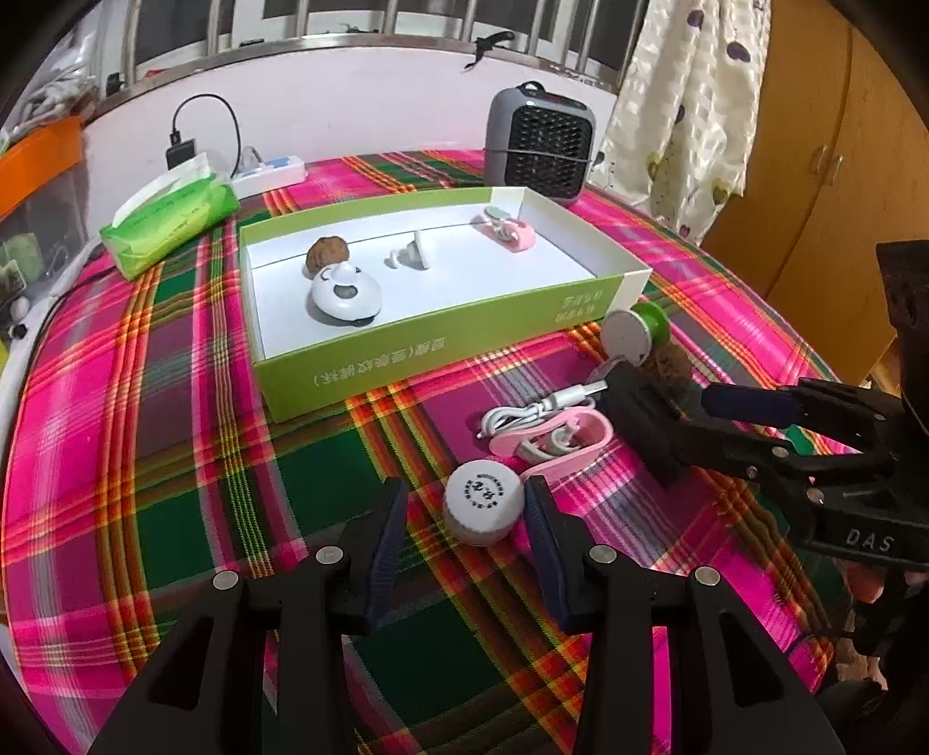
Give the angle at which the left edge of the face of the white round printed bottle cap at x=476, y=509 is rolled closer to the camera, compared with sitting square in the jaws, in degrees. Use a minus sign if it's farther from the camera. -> 6
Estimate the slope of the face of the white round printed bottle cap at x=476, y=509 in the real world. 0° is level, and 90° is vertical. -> 2°
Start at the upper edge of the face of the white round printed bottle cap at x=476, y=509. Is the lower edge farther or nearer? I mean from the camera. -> nearer
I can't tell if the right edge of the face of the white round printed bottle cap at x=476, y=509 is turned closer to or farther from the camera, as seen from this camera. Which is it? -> farther from the camera
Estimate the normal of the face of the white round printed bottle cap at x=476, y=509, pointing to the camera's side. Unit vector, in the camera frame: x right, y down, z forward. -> x=0.12, y=-0.64, z=-0.76
